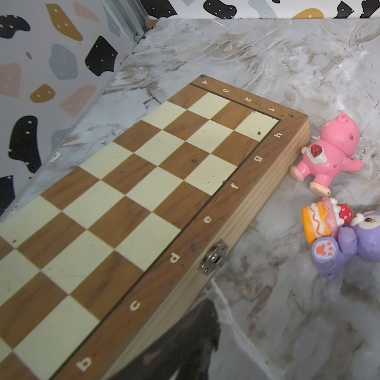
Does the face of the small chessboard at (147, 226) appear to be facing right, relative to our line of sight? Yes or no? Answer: no
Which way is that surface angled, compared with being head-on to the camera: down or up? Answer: up
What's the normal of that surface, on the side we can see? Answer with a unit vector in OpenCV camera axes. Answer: x=-0.42, y=-0.53, z=-0.73
